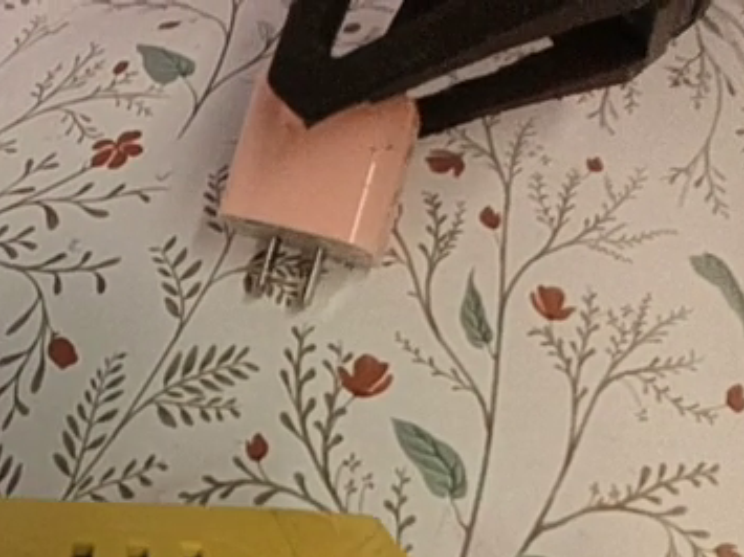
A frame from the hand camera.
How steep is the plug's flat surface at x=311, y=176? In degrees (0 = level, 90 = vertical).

29°

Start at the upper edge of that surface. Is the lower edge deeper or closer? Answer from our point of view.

closer

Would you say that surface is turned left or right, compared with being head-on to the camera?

left

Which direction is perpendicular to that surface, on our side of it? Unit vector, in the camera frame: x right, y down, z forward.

(-0.09, -0.18, -0.98)

